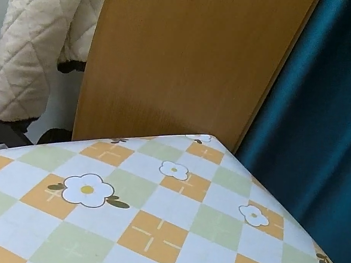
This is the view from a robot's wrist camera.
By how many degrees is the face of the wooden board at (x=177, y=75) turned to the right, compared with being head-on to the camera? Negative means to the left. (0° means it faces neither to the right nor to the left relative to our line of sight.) 1
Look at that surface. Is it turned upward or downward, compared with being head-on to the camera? down
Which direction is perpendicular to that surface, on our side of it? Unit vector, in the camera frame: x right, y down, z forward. x=0.01, y=0.44, z=-0.90
